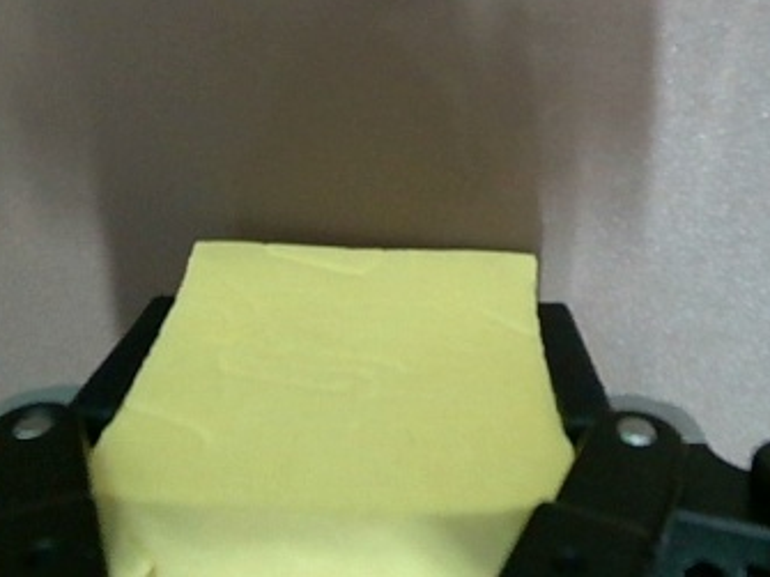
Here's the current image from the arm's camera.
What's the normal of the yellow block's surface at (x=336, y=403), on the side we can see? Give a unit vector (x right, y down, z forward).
(0.02, -0.81, -0.59)
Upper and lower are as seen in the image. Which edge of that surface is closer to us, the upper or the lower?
Lower
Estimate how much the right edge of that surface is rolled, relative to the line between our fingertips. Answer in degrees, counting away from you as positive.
3
